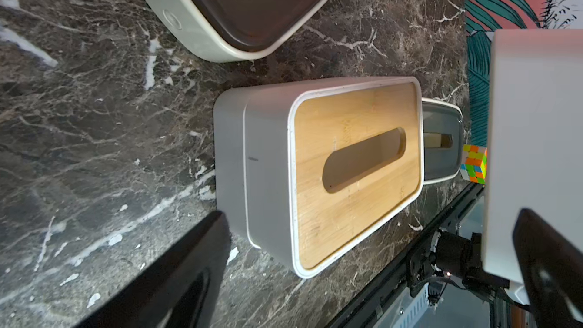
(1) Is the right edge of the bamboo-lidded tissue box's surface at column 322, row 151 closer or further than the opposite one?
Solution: Further.
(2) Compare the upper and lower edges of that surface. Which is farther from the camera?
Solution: The lower edge.
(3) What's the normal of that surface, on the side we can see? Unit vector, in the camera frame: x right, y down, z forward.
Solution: (0.61, 0.19, -0.77)
